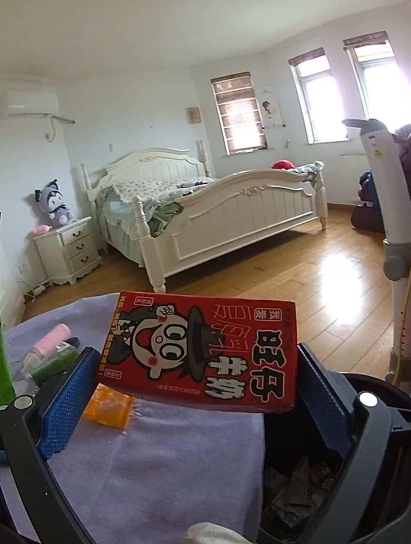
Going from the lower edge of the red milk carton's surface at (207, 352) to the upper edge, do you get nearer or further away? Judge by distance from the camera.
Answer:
Further away
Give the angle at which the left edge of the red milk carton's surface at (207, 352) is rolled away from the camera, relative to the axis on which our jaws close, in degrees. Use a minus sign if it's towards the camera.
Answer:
7
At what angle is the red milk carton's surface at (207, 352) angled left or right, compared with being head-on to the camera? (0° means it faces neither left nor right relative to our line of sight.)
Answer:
5° left
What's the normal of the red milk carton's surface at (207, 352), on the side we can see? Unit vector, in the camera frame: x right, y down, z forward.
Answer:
[-0.09, -0.61, -0.79]
